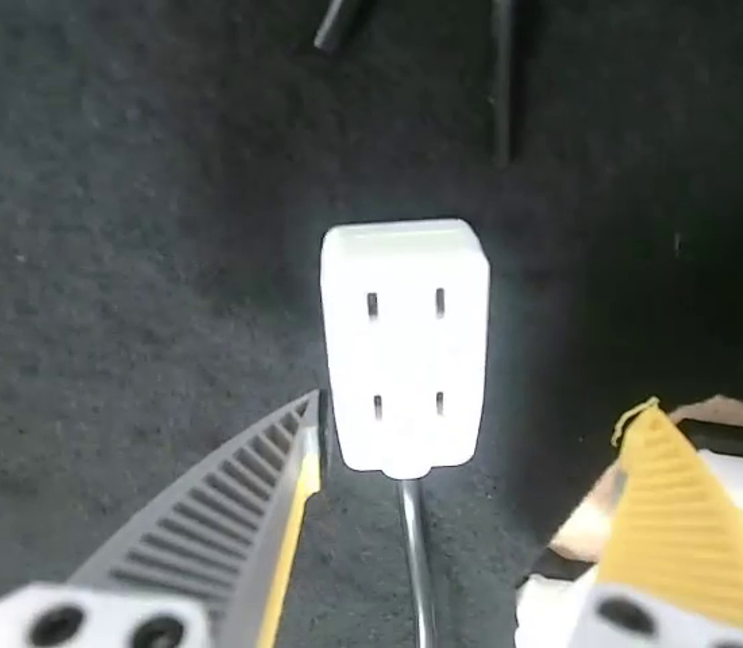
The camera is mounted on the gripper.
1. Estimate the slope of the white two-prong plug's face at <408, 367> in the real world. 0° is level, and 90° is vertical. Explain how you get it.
Normal (right, down, forward): [0.04, 0.45, -0.89]
Up: [0.03, 0.45, -0.89]
Result: 1 deg
